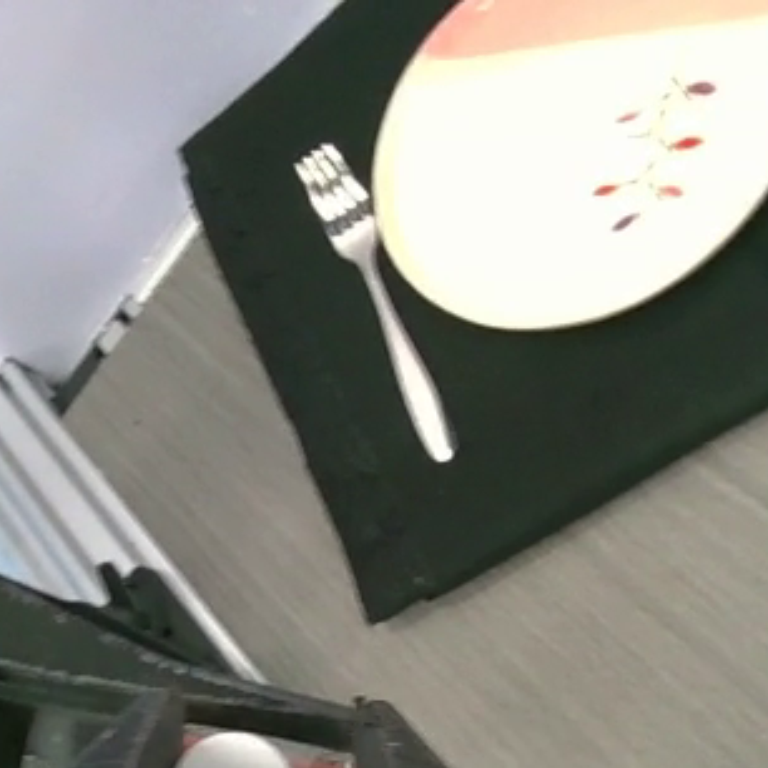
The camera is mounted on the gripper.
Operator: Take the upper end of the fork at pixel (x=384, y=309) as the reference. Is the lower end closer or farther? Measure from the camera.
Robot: closer
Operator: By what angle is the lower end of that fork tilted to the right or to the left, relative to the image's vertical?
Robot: 22° to the right
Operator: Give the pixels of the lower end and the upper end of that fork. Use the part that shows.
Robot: (x=445, y=461) and (x=319, y=147)
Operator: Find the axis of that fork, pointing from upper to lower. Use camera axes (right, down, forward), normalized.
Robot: (0.32, 0.81, -0.49)
